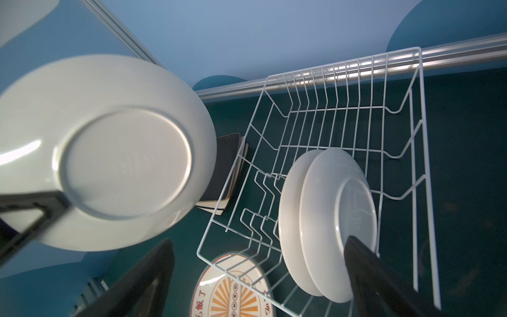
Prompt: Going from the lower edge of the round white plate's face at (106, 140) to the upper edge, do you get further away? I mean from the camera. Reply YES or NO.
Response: NO

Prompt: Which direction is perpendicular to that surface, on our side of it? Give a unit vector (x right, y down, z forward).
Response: (0.52, 0.24, -0.82)

